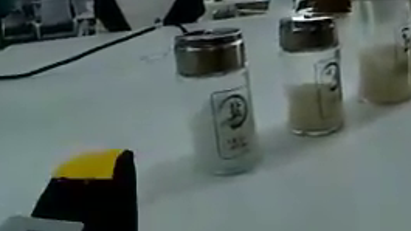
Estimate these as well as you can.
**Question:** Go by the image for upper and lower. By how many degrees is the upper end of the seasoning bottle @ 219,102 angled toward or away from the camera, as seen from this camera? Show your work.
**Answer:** Ends: upper 208,30; lower 234,173
Axis, lower to upper (right, down, forward): x=-0.17, y=-0.93, z=-0.33
Result: 18 degrees toward

